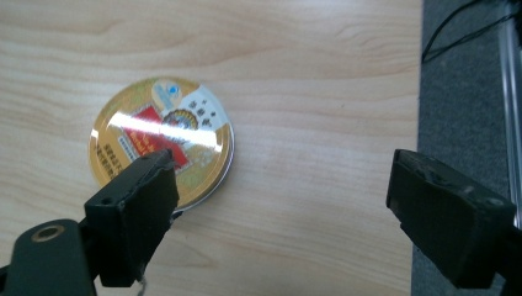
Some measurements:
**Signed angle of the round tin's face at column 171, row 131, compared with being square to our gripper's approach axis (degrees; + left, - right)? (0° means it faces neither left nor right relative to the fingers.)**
0

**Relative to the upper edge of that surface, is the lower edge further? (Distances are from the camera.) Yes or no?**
No.

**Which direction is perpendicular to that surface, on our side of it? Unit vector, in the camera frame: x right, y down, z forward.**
[0.00, -0.25, -0.97]

